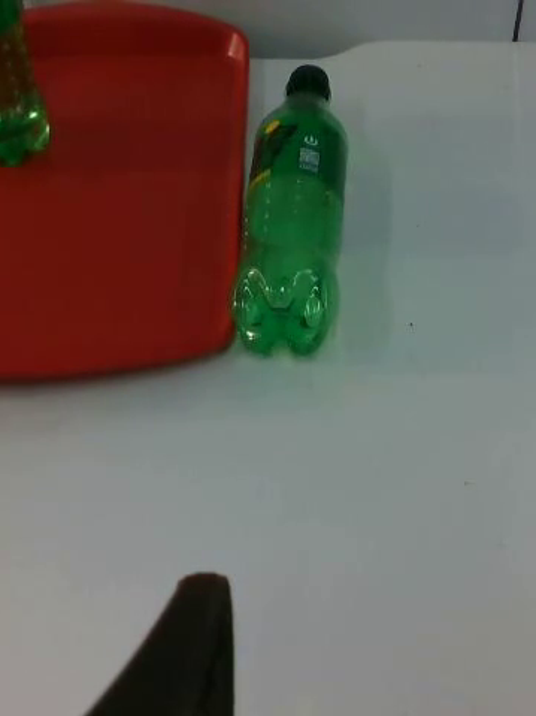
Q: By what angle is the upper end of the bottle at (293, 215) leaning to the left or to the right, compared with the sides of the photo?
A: right by 4 degrees
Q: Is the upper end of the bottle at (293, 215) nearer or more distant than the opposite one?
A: more distant
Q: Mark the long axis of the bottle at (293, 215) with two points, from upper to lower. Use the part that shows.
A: (303, 65) and (283, 355)
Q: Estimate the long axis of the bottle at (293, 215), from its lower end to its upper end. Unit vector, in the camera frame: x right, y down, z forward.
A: x=0.07, y=-0.81, z=0.58
